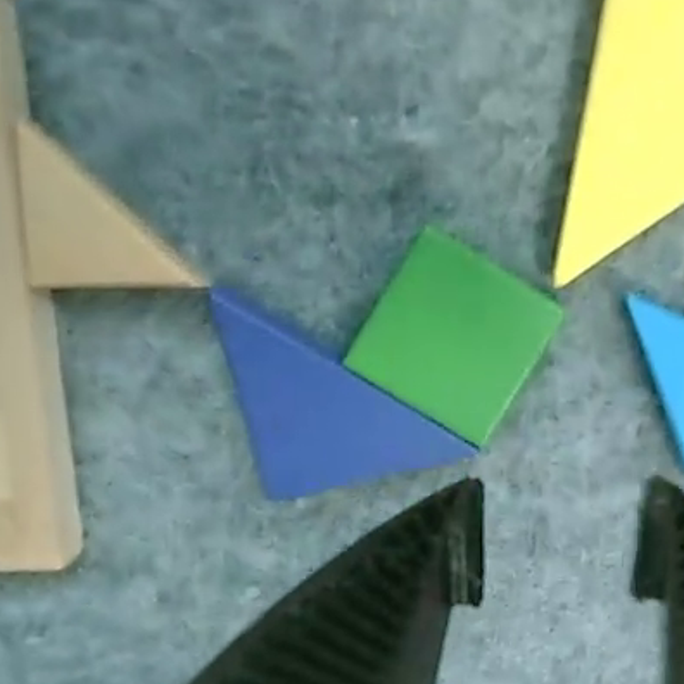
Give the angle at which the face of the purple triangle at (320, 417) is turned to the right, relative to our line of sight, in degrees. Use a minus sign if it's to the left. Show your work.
Normal (right, down, forward): [-0.20, 0.18, -0.96]
Result: -13
